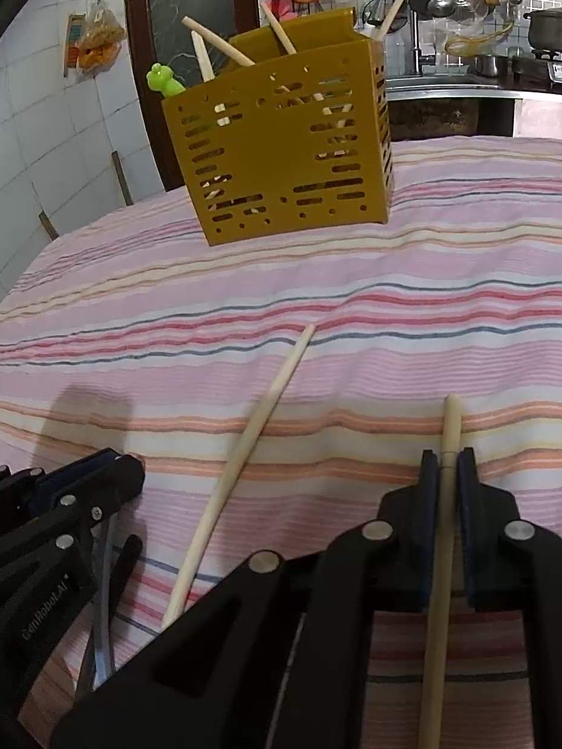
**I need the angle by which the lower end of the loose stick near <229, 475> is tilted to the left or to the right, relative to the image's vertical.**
26° left

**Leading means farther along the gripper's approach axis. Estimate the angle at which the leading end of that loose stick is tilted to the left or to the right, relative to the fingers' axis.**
17° right

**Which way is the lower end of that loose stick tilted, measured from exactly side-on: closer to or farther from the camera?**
Closer

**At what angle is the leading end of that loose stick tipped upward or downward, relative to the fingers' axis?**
36° up

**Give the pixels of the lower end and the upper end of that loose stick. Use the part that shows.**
<167, 632> and <314, 325>

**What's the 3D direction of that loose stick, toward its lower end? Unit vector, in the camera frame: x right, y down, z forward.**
x=-0.48, y=0.76, z=-0.43

